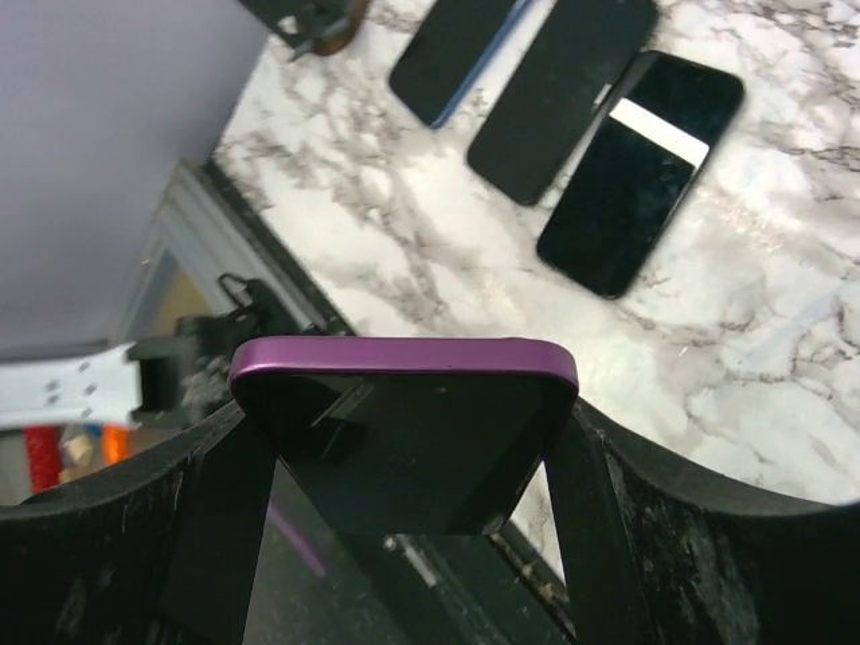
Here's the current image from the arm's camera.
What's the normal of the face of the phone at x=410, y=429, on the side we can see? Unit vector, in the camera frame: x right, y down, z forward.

x=-0.01, y=0.82, z=-0.58

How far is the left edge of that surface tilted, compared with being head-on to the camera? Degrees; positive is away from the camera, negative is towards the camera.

4

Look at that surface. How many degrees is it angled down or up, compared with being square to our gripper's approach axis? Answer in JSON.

{"direction": "down", "degrees": 5}

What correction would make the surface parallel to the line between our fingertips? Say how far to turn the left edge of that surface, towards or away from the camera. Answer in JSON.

{"turn": "towards", "degrees": 1}

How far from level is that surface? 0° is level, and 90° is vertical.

60 deg

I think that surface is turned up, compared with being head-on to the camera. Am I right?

no

